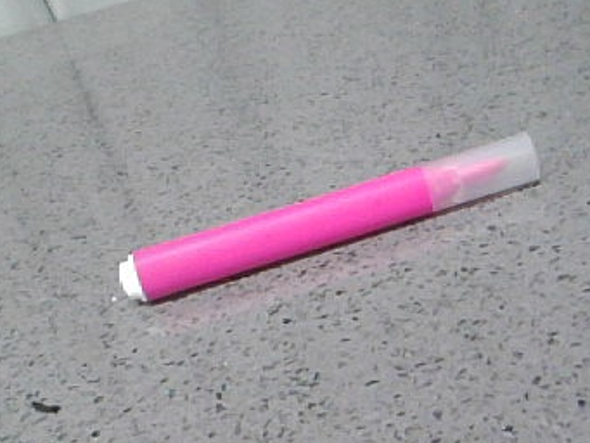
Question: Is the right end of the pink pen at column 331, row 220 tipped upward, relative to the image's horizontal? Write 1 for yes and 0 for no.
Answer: 1

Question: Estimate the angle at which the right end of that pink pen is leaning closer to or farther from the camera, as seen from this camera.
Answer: farther by 3 deg

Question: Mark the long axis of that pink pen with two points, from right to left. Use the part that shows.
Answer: column 536, row 155 and column 122, row 285

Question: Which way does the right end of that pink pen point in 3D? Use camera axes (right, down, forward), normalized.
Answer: [0.95, -0.30, 0.01]

